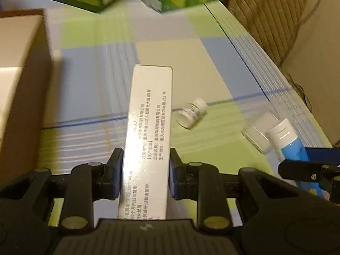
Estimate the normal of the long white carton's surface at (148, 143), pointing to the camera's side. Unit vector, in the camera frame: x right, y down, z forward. (0.11, -0.31, -0.94)
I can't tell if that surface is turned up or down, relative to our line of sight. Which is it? up
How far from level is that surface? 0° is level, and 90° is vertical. 16°
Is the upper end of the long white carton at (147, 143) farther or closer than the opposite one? farther
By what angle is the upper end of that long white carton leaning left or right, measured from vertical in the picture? 3° right
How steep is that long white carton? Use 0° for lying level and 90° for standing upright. 15°
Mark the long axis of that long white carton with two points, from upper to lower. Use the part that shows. (151, 65) and (143, 220)
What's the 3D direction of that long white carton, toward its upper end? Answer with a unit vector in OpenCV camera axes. (0.02, -0.95, 0.32)
